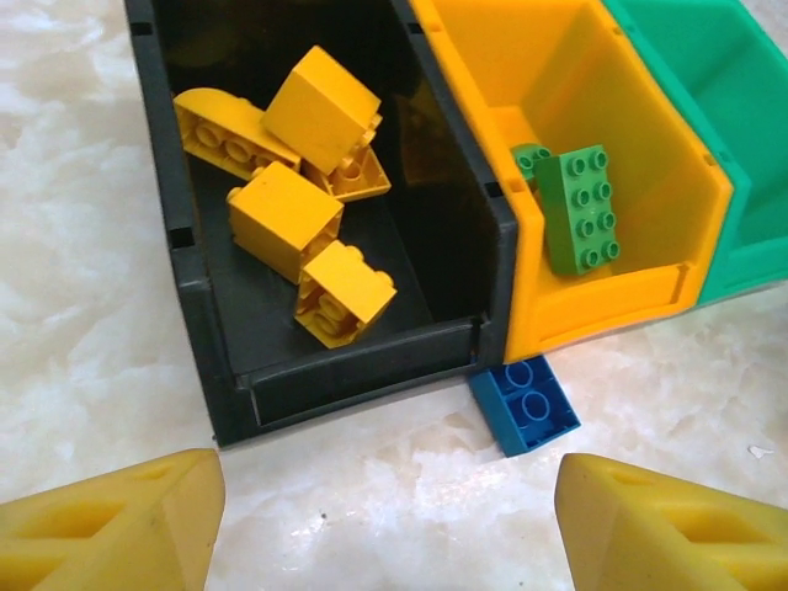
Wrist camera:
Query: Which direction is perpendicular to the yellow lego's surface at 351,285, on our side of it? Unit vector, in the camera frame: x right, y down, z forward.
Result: (0.27, -0.39, -0.88)
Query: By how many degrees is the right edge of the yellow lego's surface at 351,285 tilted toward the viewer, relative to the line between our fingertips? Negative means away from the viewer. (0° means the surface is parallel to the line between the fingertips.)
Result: -15
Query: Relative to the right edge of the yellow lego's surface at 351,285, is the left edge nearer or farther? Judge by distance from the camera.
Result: Nearer.
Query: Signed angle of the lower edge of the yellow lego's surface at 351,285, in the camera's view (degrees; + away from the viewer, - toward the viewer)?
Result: -25
